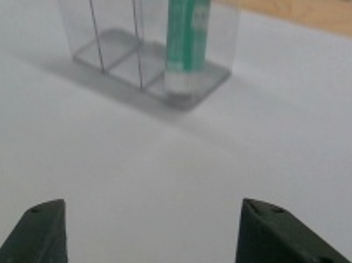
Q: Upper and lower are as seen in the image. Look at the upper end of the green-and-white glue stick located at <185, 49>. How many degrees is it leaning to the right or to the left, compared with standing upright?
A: to the right by 5°
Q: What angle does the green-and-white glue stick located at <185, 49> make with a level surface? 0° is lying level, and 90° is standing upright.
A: 85°
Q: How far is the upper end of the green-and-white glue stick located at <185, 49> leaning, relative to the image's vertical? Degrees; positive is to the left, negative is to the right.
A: -7
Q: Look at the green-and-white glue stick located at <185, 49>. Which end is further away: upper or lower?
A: the lower end
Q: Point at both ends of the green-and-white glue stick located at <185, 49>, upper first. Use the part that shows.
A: <191, 0> and <180, 94>
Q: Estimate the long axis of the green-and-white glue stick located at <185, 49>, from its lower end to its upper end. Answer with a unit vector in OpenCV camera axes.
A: (0.08, -0.73, -0.68)
